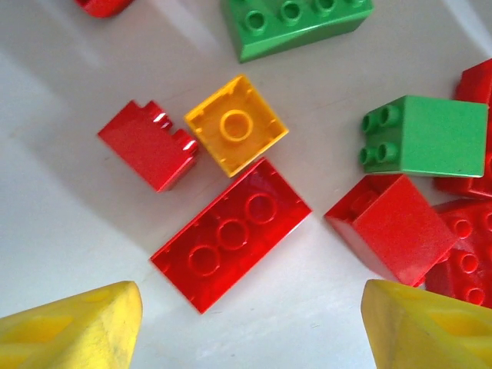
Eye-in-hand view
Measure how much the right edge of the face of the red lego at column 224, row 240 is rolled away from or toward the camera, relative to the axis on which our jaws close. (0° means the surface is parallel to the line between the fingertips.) 7 degrees away from the camera.
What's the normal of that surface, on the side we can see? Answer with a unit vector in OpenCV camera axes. x=0.11, y=-0.03, z=-0.99
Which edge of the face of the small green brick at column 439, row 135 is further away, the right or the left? The right edge.
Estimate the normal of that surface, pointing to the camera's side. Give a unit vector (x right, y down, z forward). x=0.10, y=0.00, z=-0.99
